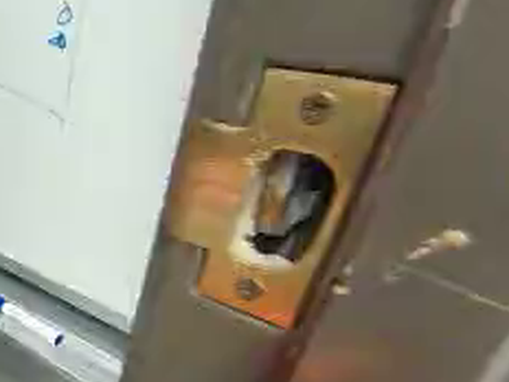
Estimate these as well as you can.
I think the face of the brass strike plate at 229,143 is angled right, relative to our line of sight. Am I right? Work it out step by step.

Normal (right, down, forward): [-0.44, 0.18, -0.88]
Result: No

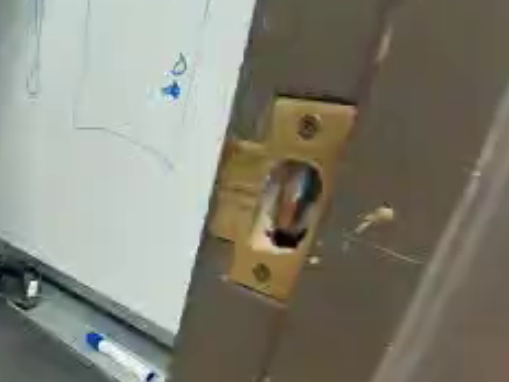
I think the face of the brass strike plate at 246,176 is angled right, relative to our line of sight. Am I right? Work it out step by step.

Normal (right, down, forward): [-0.61, 0.07, -0.79]
Result: No

